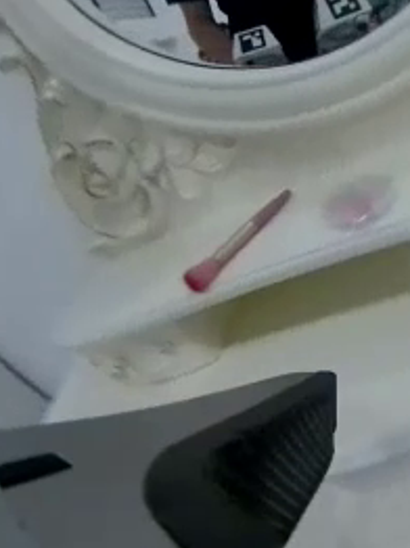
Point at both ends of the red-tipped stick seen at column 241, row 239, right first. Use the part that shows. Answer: column 291, row 192 and column 189, row 290
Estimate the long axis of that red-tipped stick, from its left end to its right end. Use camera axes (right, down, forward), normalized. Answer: (0.68, -0.68, 0.29)
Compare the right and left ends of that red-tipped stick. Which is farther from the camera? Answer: Right
